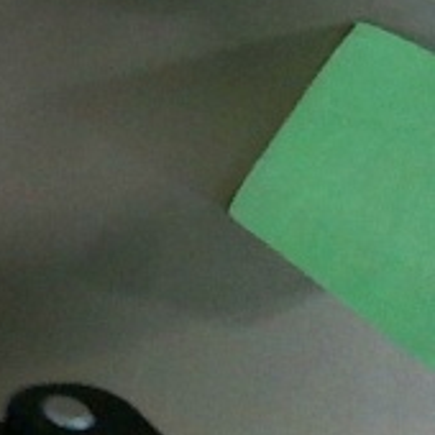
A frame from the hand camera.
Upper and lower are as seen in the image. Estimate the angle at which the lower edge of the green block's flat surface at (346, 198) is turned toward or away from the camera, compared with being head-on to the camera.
14 degrees toward
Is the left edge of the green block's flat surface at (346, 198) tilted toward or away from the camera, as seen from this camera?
away
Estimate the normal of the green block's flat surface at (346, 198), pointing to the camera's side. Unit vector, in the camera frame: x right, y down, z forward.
(-0.51, -0.20, -0.84)
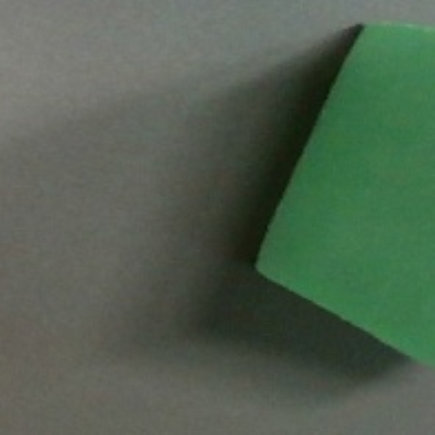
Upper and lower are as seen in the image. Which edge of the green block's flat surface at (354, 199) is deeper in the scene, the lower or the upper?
upper
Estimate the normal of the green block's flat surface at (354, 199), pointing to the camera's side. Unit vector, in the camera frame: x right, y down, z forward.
(-0.68, -0.23, -0.70)
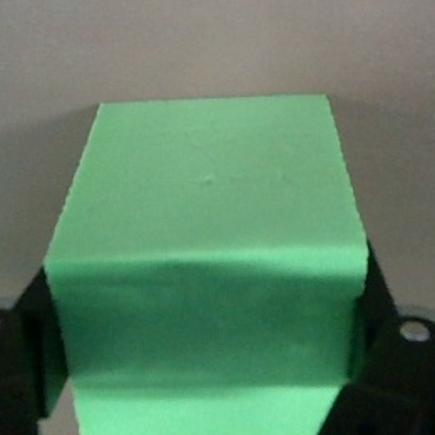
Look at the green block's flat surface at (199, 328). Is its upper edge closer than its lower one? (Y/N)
Y
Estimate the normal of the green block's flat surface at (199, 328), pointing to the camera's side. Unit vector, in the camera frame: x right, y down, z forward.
(0.00, 0.62, -0.79)
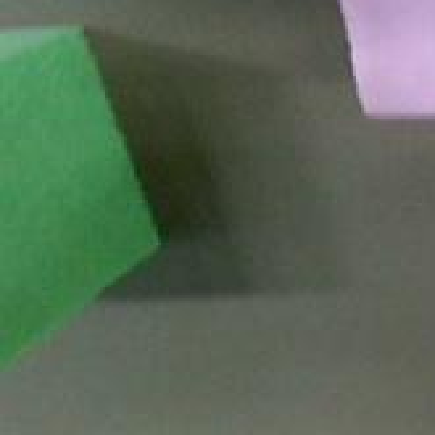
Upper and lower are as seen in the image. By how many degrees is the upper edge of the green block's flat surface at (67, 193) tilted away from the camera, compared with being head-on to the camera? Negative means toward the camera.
4
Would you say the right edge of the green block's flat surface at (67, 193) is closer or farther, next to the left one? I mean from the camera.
farther
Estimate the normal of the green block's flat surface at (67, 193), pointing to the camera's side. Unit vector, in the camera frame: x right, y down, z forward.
(0.85, -0.04, -0.53)
